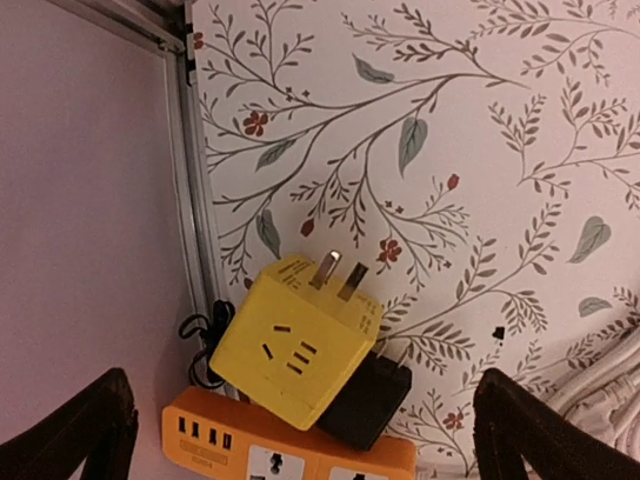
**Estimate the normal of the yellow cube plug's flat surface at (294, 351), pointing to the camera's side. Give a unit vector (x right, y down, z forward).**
[-0.20, 0.12, -0.97]

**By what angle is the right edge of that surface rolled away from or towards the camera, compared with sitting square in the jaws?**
14° towards the camera

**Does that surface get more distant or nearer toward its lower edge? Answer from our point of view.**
more distant

